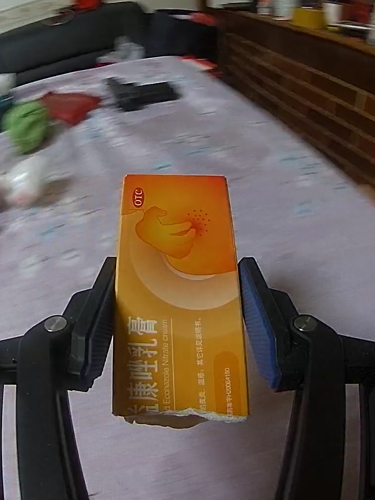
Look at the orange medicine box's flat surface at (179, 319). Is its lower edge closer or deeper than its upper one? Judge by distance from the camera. closer
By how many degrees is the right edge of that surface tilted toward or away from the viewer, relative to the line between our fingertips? 3 degrees away from the viewer
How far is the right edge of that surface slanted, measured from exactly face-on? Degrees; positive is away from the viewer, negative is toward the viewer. 3
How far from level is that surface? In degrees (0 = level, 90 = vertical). 14 degrees
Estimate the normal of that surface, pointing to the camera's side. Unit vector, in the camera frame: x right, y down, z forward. [0.08, -0.47, -0.88]
